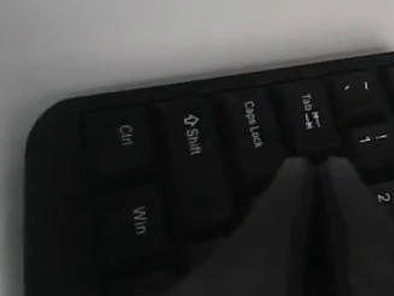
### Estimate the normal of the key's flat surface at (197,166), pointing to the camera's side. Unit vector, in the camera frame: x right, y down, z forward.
x=0.10, y=-0.34, z=-0.93

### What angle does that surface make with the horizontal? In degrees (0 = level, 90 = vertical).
2 degrees

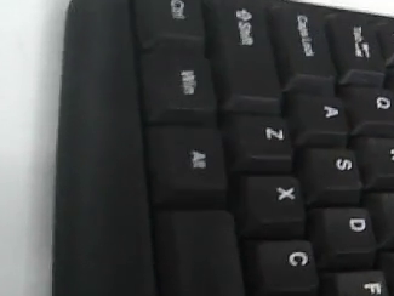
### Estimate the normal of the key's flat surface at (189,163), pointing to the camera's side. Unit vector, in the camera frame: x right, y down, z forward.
x=0.13, y=-0.56, z=-0.82

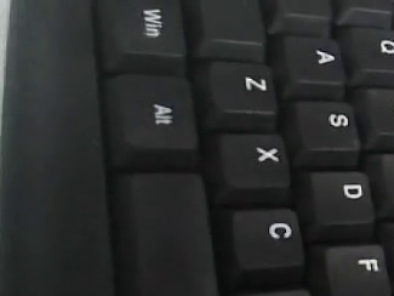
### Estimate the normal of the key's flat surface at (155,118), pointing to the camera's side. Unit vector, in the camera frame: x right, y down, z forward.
x=0.06, y=-0.51, z=-0.86

